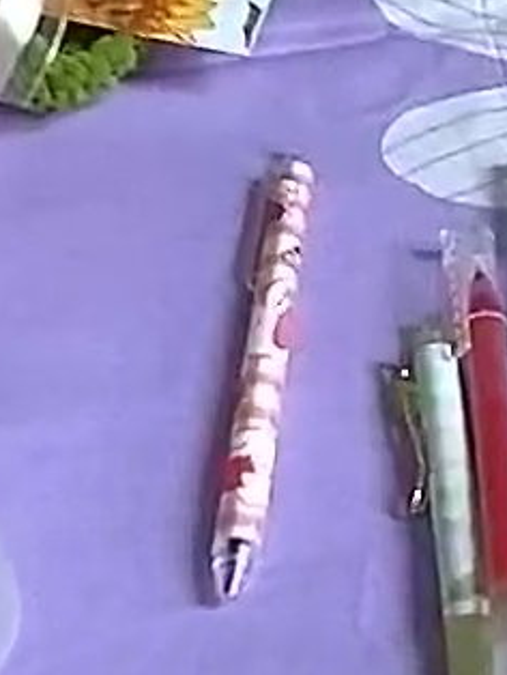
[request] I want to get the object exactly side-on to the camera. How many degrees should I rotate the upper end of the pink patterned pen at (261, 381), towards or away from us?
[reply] Turn it towards us by 38 degrees.
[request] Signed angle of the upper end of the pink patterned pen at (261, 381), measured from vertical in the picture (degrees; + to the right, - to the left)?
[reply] 8
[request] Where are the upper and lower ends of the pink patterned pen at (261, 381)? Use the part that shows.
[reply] (294, 158) and (228, 602)
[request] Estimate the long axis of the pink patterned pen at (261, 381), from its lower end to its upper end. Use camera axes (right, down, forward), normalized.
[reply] [0.12, -0.77, 0.62]
